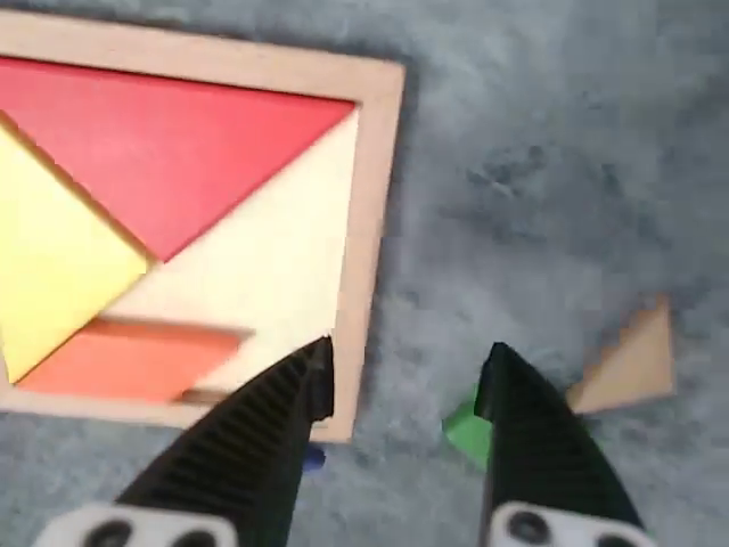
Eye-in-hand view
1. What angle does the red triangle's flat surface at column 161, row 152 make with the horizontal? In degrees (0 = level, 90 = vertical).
2°.
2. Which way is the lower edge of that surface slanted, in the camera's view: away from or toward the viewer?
Away.
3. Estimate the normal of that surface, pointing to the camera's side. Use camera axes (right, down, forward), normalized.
(0.01, 0.43, -0.90)
